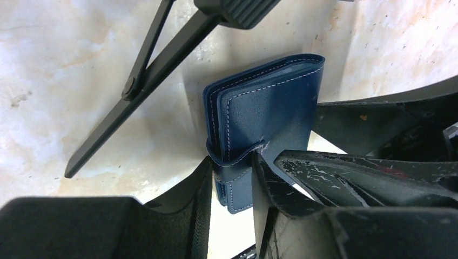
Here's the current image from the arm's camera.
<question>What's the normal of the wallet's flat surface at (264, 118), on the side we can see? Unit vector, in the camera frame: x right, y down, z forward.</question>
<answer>(0.48, 0.47, -0.74)</answer>
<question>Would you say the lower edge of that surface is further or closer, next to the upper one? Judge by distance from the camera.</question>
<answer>Further</answer>
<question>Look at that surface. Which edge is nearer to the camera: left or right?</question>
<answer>The left edge</answer>
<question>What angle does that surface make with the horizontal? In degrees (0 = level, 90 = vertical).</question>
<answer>1°</answer>
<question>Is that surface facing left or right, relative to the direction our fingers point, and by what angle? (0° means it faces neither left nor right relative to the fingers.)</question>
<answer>Right by 31°</answer>
